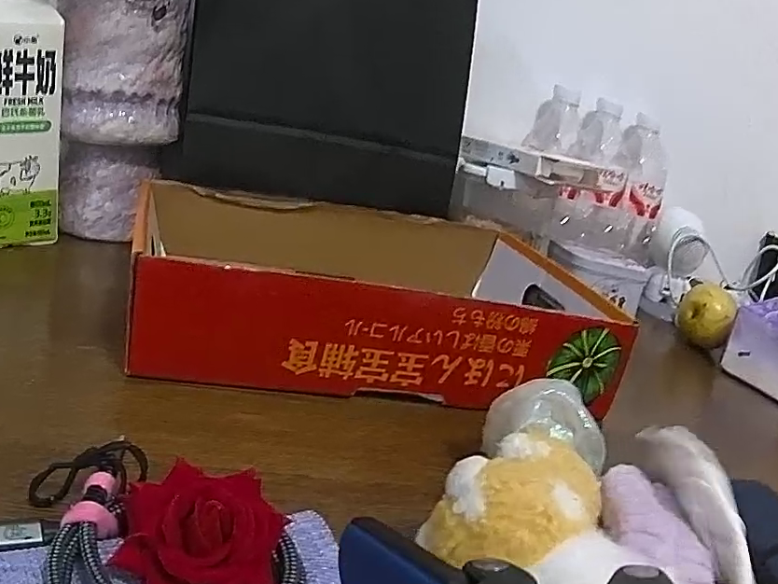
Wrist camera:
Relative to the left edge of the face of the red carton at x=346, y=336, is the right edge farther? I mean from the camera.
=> yes
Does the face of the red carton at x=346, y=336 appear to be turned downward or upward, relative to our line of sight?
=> down
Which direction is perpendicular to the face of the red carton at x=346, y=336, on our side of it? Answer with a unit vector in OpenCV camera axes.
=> (0.28, 0.37, -0.89)
